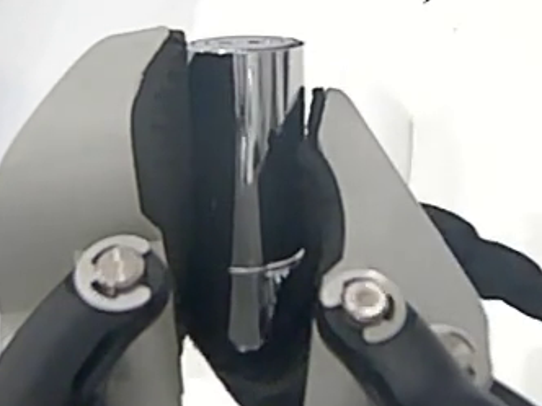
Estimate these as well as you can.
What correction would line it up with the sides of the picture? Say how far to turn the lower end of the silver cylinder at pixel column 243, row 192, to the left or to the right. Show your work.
Ends: lower column 235, row 354; upper column 251, row 37
Result: Turn it 3 degrees right
